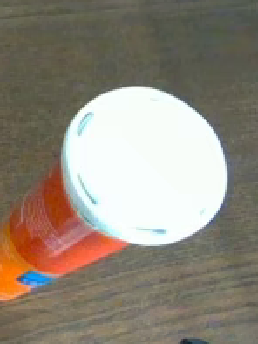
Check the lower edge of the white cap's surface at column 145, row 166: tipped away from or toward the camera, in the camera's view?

Toward.

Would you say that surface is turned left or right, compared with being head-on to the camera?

Right.

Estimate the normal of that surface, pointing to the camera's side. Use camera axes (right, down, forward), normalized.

(0.38, -0.32, -0.87)

